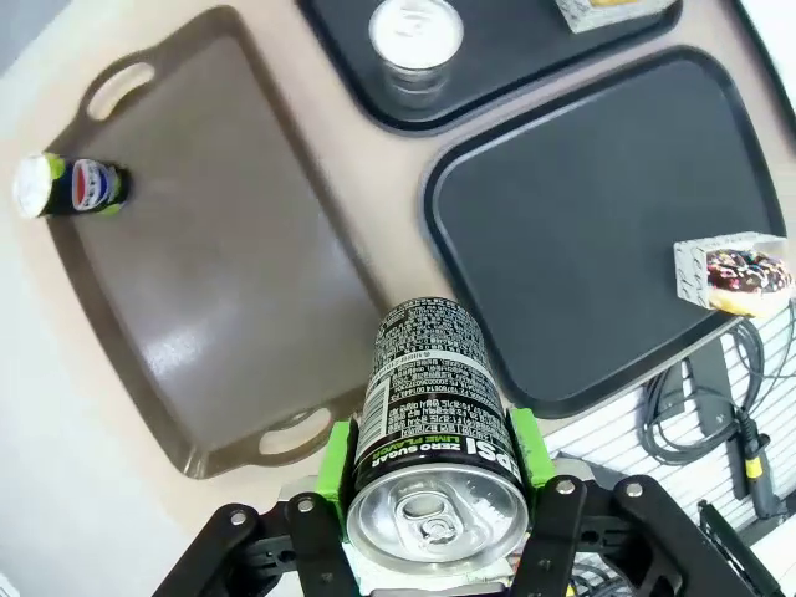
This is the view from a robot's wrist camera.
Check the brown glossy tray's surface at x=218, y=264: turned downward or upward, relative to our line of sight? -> down
